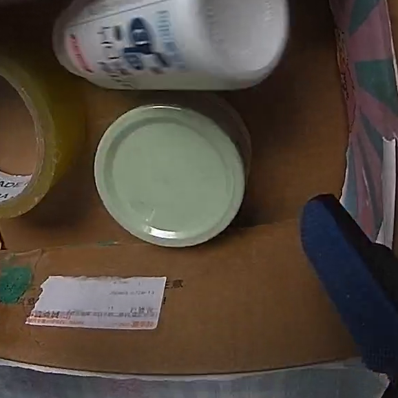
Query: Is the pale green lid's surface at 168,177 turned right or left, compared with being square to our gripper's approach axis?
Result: Left
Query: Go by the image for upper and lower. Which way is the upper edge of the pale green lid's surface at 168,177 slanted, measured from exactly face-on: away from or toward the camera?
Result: Toward
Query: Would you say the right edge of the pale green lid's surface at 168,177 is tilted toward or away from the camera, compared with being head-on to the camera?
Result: Toward
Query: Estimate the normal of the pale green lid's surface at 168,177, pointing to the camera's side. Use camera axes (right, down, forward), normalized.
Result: (-0.22, 0.45, -0.86)
